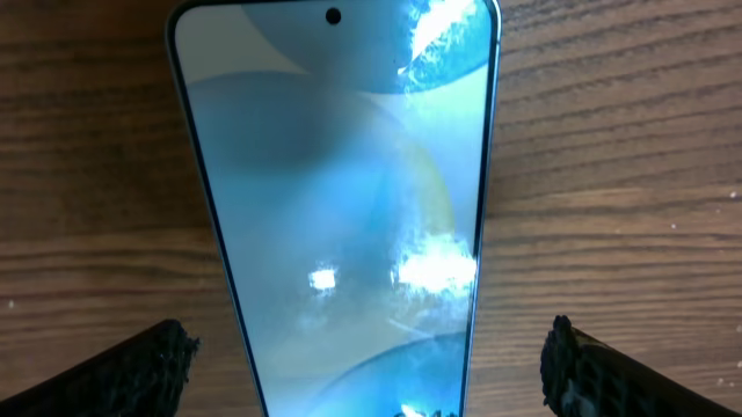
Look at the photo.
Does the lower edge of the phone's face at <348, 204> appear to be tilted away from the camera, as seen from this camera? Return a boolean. true
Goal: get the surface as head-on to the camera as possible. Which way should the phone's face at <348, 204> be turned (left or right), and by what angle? 0 degrees
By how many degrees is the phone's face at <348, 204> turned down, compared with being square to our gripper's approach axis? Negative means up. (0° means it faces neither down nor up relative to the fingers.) 0
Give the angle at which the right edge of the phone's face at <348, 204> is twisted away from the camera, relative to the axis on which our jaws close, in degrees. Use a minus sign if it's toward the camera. 3
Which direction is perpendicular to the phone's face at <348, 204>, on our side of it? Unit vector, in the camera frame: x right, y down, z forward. [0.05, 0.45, -0.89]
